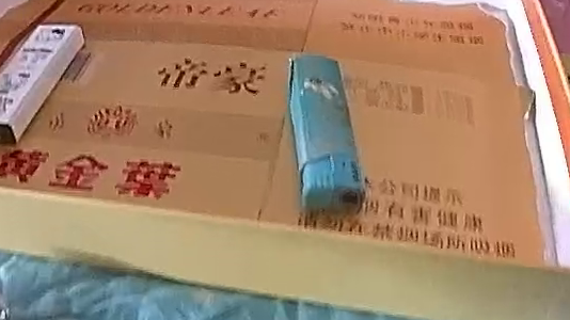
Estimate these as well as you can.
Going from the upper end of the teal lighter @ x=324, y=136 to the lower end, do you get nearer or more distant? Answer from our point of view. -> Nearer.
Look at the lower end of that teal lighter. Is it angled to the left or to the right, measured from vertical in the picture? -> To the right.
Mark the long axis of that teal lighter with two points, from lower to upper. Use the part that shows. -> x=337, y=219 and x=310, y=54
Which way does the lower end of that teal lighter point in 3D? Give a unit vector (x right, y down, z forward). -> [0.06, 0.69, -0.72]
